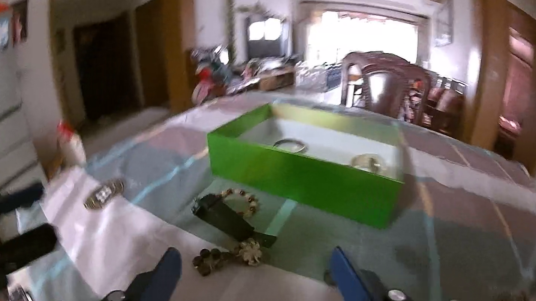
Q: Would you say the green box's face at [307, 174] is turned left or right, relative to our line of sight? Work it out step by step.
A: Normal (right, down, forward): x=-0.47, y=0.42, z=-0.78
Result: left
